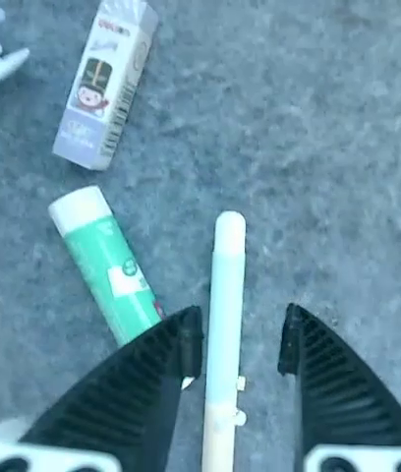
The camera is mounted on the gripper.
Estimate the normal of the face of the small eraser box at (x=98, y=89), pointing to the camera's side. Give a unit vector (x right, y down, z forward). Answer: x=-0.13, y=0.05, z=-0.99
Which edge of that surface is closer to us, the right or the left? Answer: Right
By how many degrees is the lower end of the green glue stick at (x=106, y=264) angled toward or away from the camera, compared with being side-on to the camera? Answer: 4 degrees toward
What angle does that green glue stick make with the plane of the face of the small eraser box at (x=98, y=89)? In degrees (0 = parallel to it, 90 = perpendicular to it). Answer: 0 degrees
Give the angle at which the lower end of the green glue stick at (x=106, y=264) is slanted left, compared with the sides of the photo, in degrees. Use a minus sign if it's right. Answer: -28
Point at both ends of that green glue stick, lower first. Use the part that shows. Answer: (x=142, y=333) and (x=68, y=193)
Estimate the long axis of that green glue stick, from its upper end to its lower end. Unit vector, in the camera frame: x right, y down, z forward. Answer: x=0.47, y=0.88, z=-0.02
